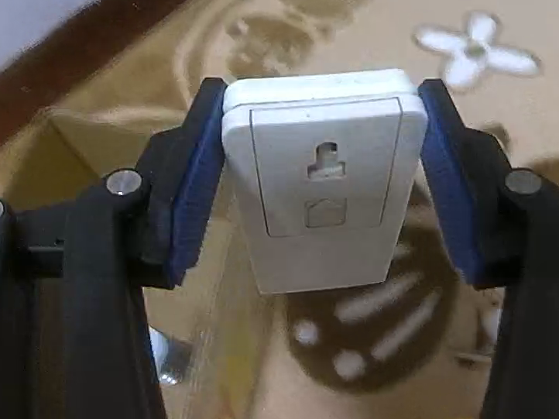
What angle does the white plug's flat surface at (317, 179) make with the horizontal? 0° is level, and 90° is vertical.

78 degrees

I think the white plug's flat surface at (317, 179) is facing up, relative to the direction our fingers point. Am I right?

No

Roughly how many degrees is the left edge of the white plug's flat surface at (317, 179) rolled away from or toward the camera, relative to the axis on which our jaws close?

Toward by 7 degrees

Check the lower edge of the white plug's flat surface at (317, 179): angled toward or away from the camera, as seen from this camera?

Away

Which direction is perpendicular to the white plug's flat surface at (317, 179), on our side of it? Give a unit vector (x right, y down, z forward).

x=0.05, y=0.78, z=-0.62

